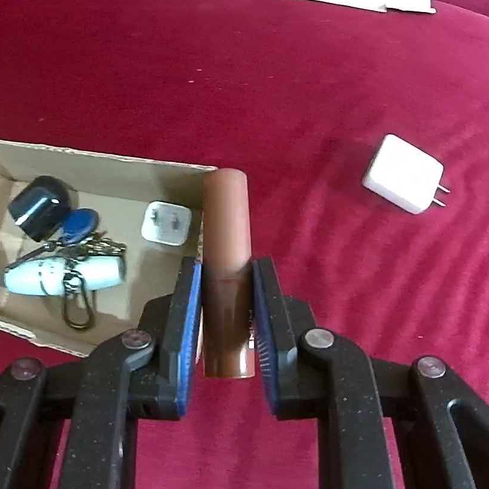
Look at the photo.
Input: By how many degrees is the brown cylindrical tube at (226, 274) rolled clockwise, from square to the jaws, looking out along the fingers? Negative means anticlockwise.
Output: -2
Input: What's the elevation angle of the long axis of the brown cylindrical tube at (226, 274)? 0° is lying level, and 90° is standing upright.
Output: 3°.
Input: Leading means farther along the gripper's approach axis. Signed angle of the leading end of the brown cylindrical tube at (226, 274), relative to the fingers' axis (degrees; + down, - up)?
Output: -48
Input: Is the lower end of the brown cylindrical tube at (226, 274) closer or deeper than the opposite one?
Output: Closer.
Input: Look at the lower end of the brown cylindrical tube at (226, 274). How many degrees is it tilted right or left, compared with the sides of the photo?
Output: Right by 1°.
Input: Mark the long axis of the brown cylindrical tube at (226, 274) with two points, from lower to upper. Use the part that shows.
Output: (228, 378) and (224, 169)
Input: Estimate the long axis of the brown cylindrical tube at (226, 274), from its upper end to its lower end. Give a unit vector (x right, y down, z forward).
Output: (0.04, 0.96, -0.28)
